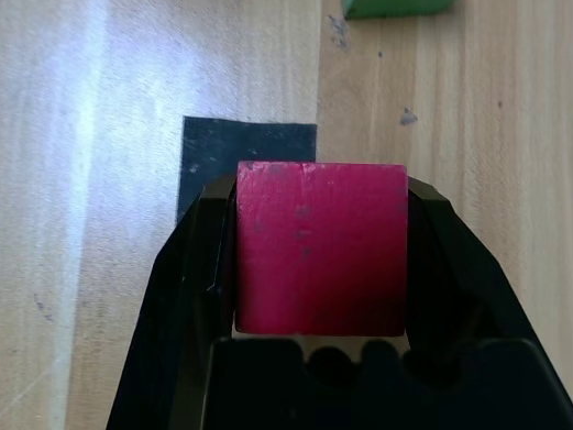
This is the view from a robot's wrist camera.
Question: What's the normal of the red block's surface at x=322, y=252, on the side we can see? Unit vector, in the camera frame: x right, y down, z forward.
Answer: (0.00, 0.05, -1.00)

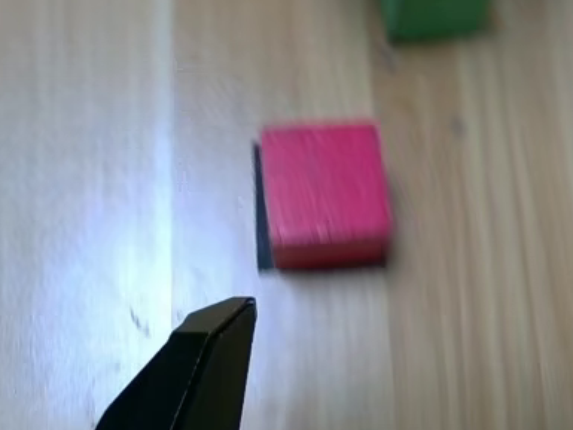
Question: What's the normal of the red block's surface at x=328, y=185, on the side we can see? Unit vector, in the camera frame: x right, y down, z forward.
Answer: (-0.04, -0.33, -0.94)

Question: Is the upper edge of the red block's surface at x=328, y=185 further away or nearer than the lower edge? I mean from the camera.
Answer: Further away

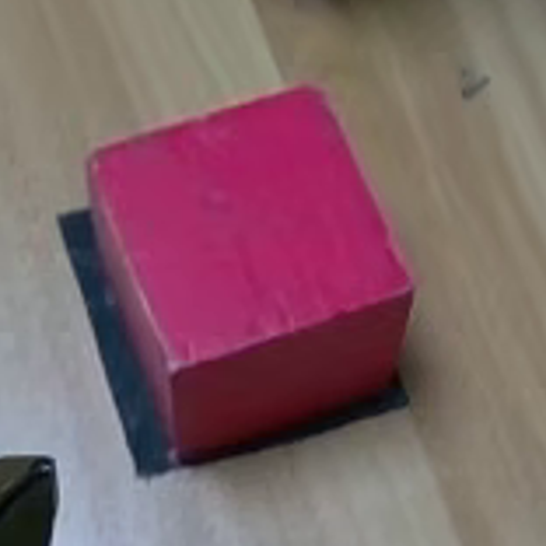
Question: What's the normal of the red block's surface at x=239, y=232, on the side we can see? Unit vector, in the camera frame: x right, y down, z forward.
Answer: (0.03, -0.47, -0.88)

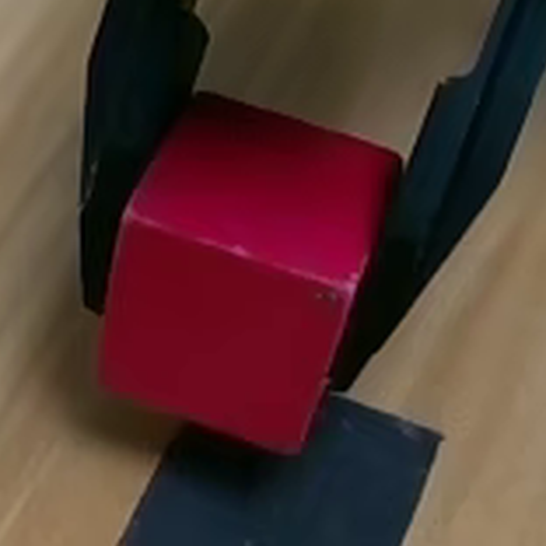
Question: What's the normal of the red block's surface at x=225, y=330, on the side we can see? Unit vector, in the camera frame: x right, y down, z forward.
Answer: (-0.26, 0.50, -0.82)

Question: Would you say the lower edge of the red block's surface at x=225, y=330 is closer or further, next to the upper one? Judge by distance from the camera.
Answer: Further

